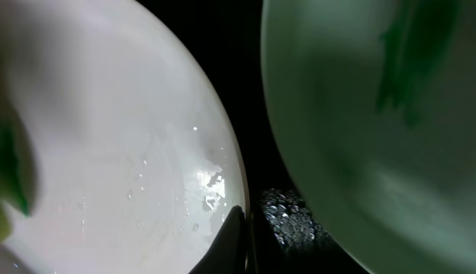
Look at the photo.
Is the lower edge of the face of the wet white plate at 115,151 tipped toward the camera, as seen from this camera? No.
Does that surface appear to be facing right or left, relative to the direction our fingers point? Left.
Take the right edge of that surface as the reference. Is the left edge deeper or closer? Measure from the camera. Deeper.
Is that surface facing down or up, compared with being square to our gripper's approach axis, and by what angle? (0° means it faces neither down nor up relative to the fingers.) 14° up.
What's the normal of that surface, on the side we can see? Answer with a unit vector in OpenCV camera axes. [-0.24, 0.18, -0.95]
